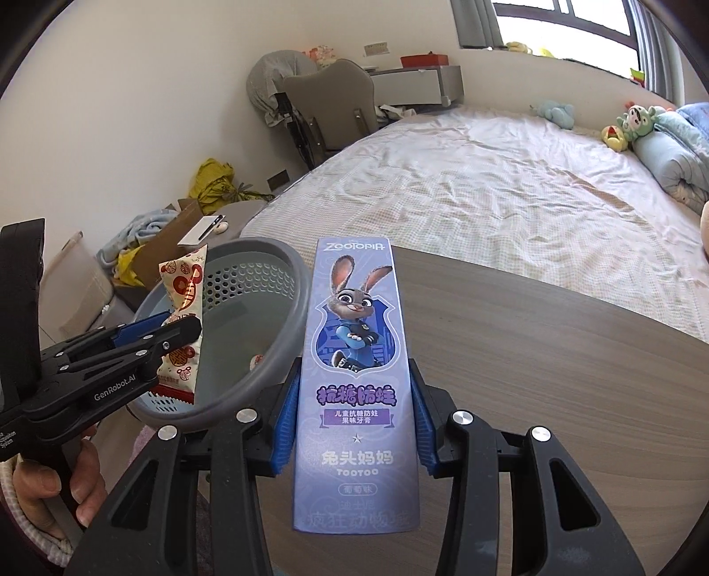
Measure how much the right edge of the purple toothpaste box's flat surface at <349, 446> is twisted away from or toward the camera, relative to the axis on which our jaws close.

Away from the camera by 1 degree.

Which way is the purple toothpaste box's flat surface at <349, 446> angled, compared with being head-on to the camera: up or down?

Up.

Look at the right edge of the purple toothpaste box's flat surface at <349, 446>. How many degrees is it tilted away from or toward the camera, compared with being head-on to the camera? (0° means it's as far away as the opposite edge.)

0 degrees.

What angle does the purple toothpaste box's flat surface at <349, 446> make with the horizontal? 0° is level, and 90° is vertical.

14 degrees.

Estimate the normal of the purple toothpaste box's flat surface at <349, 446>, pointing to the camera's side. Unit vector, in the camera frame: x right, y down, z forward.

(0.02, -0.71, -0.71)

